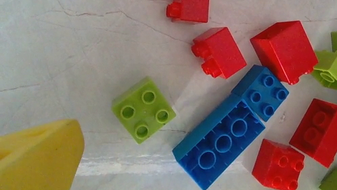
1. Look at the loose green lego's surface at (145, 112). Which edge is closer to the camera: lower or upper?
the upper edge
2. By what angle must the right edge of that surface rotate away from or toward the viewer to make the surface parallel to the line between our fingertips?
turn it 20° toward the viewer
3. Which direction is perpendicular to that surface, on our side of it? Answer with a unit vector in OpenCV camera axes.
(0.19, 0.15, -0.97)
